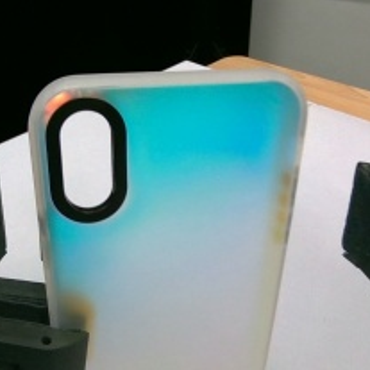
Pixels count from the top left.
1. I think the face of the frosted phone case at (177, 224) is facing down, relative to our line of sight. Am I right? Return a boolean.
True
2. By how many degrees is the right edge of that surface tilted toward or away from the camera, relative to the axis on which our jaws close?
Away from the camera by 6°
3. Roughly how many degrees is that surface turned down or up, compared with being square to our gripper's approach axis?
Down by 1°
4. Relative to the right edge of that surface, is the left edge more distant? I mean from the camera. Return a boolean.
False
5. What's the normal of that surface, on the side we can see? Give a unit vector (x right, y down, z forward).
[0.22, 0.39, -0.90]
